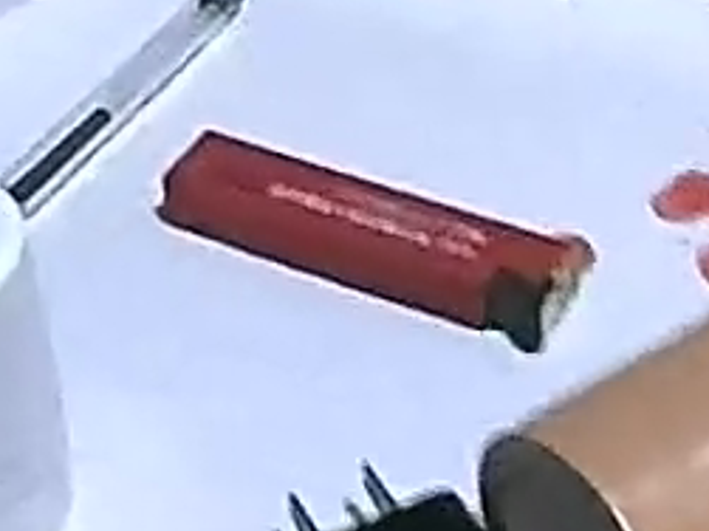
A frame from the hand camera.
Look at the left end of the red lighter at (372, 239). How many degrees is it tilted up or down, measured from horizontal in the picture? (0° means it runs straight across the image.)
Up by 19°
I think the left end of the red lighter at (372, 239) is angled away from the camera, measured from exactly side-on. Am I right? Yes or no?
Yes
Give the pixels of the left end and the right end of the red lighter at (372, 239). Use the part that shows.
(166, 168) and (578, 307)
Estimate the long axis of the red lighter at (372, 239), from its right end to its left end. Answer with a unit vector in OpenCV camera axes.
(-0.88, -0.30, 0.37)
